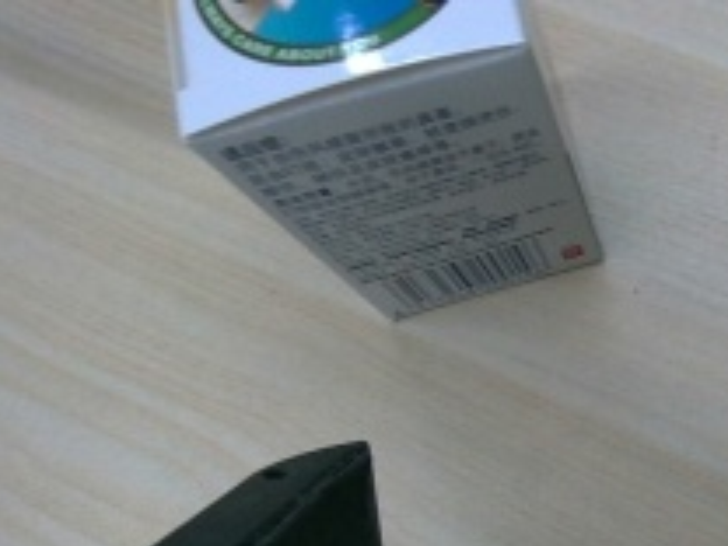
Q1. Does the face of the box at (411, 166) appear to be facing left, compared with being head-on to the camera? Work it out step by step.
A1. Normal (right, down, forward): (0.13, 0.87, -0.48)
Result: no

